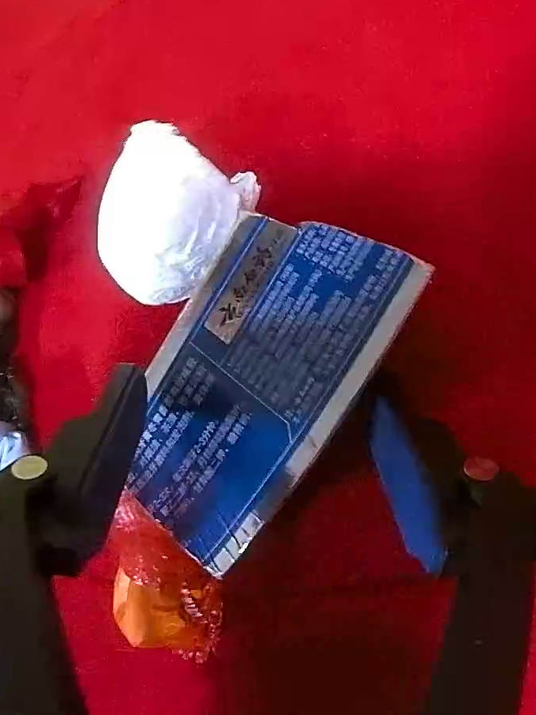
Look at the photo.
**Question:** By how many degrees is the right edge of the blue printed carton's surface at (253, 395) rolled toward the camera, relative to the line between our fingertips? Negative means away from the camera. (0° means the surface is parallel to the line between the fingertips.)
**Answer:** 33

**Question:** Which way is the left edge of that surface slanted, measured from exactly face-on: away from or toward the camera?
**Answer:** away from the camera

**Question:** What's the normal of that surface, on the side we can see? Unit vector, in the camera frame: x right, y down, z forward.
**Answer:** (-0.51, -0.08, -0.85)

